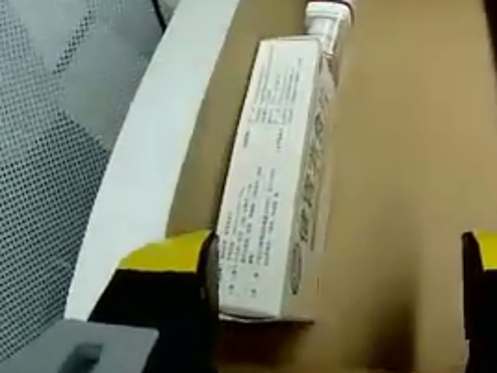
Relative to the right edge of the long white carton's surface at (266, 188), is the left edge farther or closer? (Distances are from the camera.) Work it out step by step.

Normal (right, down, forward): (-0.28, -0.34, -0.90)
Result: Farther

